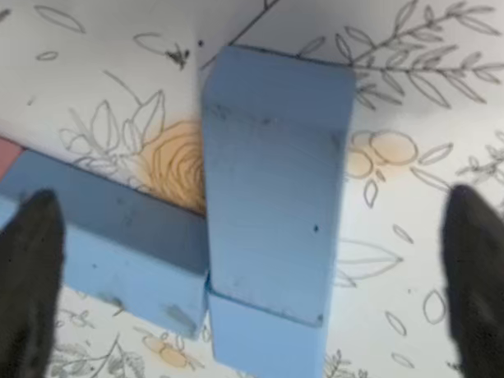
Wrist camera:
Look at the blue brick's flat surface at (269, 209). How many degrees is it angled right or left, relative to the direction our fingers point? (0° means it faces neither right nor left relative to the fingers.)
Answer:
left by 17°
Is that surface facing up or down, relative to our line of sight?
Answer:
down
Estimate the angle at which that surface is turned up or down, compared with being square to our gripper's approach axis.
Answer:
down by 2°
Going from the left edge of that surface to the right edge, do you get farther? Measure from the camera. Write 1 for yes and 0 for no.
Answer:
0
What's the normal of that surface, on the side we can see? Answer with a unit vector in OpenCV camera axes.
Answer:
[-0.28, 0.78, -0.56]
